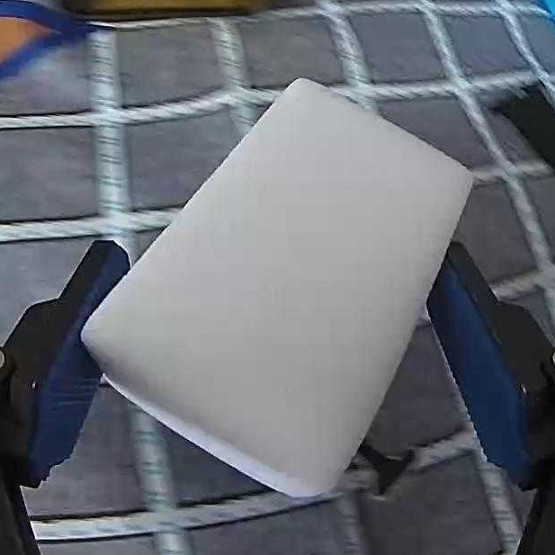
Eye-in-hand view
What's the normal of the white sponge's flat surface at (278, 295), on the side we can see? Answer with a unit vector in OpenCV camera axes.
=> x=0.18, y=-0.39, z=-0.91
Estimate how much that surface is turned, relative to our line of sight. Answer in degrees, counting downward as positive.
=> -21
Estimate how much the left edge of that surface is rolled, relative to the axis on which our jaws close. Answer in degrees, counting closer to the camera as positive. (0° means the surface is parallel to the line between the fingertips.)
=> 9
